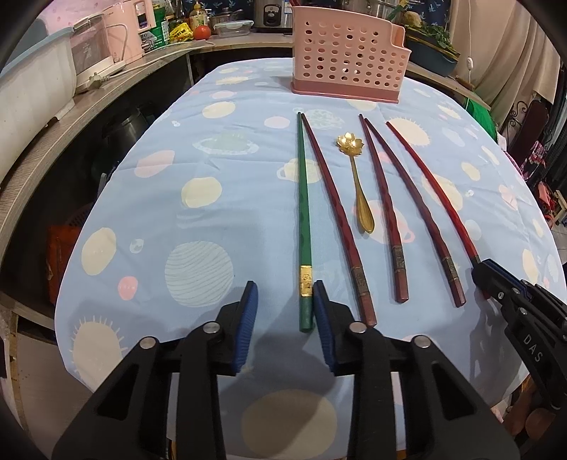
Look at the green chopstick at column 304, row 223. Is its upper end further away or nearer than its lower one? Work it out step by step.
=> Ends: upper column 298, row 114; lower column 306, row 332
Axis, lower to upper (right, down, forward): x=0.02, y=-0.84, z=0.54
Result: further away
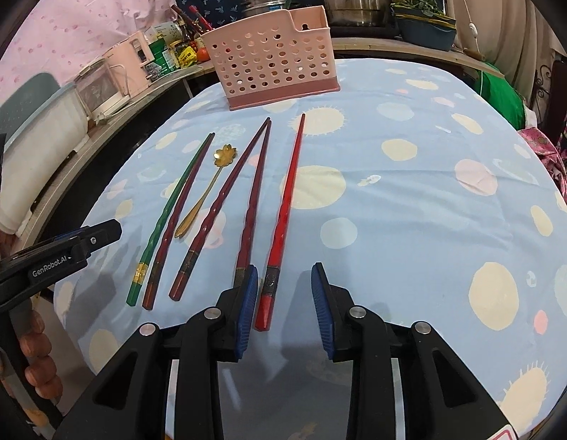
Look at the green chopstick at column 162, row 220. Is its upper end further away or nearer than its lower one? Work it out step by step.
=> Ends: upper column 206, row 140; lower column 130, row 305
Axis, lower to upper (right, down, forward): x=0.09, y=-0.79, z=0.60
Result: further away
